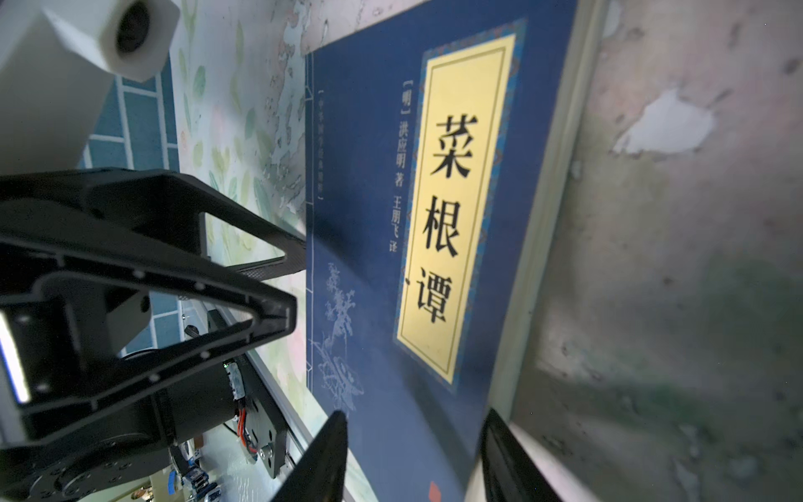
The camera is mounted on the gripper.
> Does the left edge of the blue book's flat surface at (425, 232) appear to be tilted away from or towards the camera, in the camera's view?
Away
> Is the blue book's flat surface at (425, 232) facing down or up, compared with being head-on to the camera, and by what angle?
Down by 1°
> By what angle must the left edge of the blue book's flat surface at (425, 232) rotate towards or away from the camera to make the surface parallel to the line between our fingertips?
Turn it towards the camera by 45°
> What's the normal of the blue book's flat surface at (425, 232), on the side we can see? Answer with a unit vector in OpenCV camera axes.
[-0.71, 0.06, -0.70]
